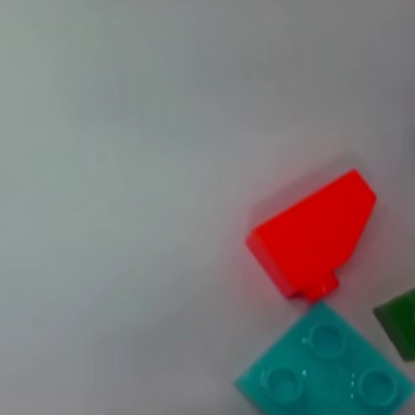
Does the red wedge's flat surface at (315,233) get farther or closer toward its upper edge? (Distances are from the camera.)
farther
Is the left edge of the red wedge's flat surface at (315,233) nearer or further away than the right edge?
nearer
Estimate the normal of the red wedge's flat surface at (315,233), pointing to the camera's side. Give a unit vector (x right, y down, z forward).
x=0.10, y=-0.20, z=-0.97
